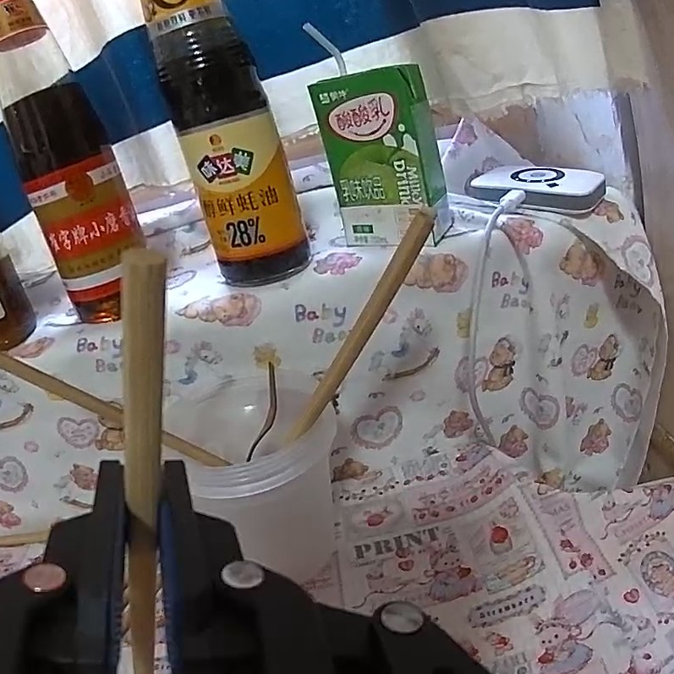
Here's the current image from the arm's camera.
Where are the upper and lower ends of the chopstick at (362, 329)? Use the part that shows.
(429, 207) and (288, 447)
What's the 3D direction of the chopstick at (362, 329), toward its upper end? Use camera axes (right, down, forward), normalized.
(0.44, -0.74, -0.51)
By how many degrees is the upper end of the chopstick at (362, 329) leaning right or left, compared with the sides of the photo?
Right by 30 deg
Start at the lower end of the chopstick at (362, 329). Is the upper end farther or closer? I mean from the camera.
Closer
